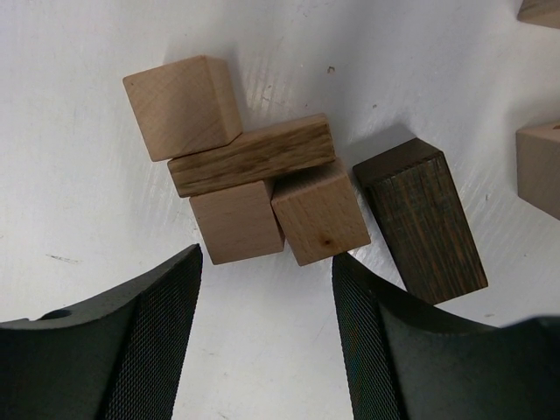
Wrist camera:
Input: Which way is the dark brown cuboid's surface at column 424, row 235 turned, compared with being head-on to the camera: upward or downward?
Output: Down.
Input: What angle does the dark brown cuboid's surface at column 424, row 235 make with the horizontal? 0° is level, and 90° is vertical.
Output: 4°.
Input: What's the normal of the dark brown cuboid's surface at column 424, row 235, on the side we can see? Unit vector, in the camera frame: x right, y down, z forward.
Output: (-0.02, 0.32, -0.95)
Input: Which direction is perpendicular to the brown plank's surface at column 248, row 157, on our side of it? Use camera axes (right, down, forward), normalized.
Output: (-0.06, 0.32, -0.95)
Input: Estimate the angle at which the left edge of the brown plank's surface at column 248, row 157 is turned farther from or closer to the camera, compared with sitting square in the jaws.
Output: 3° farther.
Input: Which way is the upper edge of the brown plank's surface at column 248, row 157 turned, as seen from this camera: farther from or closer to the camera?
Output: Closer.
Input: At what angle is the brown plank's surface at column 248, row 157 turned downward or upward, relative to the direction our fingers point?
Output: 31° up.
